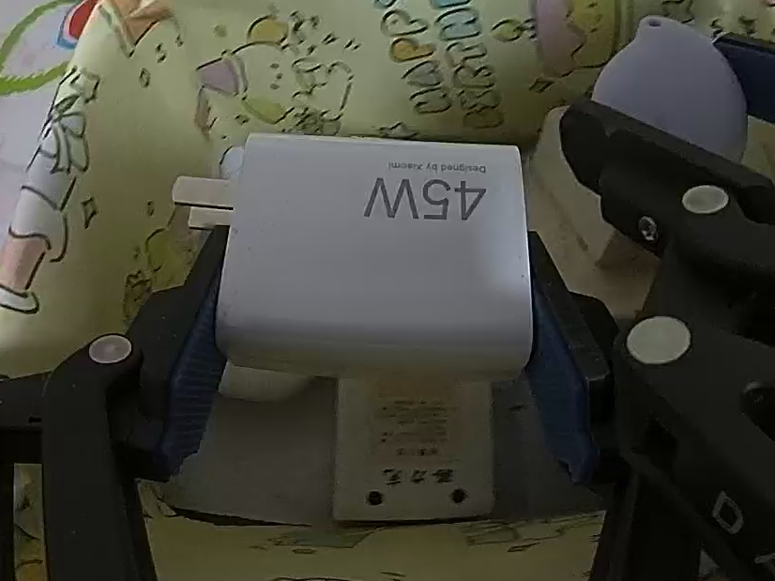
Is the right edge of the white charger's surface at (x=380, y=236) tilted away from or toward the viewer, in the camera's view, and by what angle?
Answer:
2° away
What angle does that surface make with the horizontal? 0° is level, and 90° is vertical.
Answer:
3°
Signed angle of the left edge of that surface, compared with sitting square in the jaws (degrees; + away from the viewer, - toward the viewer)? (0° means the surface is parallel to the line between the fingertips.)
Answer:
0
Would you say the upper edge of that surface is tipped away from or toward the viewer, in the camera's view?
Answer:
Away
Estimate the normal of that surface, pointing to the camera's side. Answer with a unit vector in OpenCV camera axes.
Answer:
x=0.04, y=-0.32, z=-0.95
